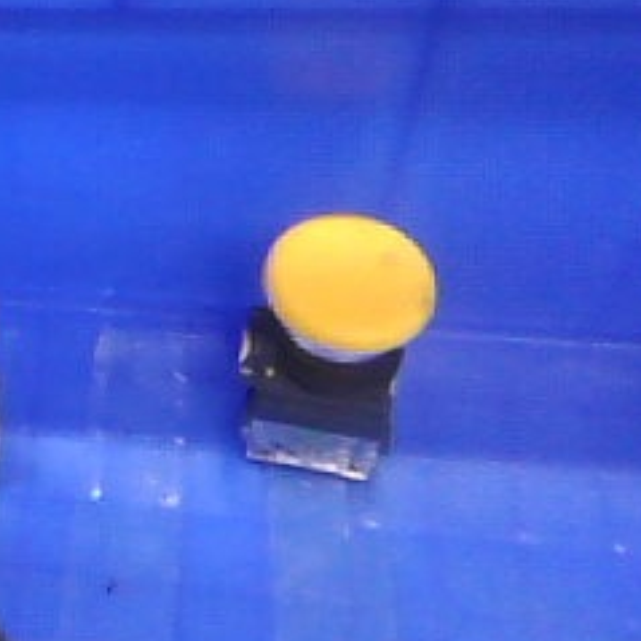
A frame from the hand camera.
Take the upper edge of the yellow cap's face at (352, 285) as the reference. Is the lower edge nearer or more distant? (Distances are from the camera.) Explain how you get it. Normal (right, down, forward): (0.11, -0.41, -0.91)
Result: Nearer
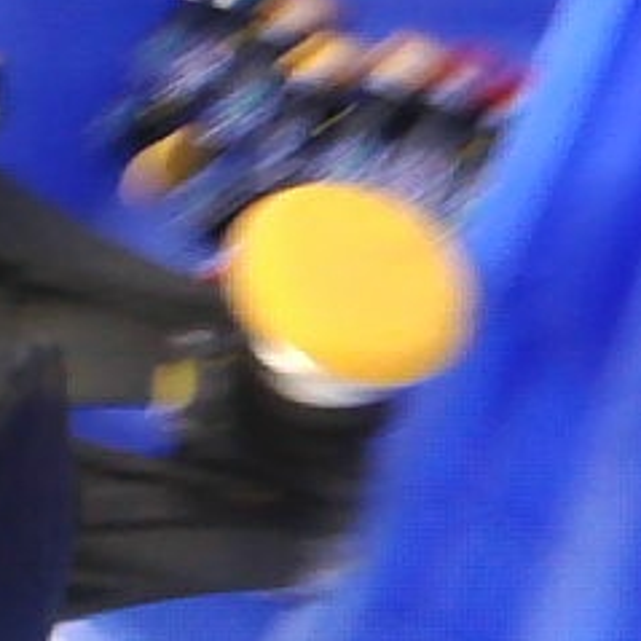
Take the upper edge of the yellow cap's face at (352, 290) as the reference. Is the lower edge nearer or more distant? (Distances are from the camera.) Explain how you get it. Normal (right, down, forward): (0.17, -0.56, -0.81)
Result: Nearer
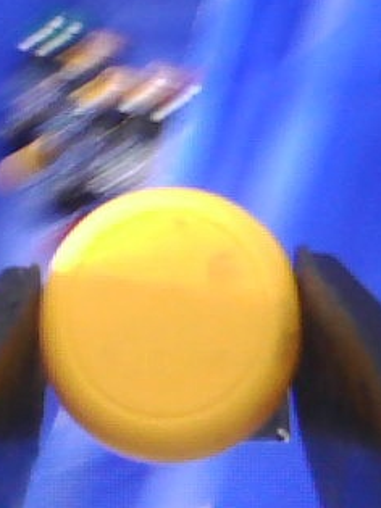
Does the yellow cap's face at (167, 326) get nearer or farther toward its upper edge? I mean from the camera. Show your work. Normal (right, down, forward): (-0.01, -0.27, -0.96)
Result: Farther
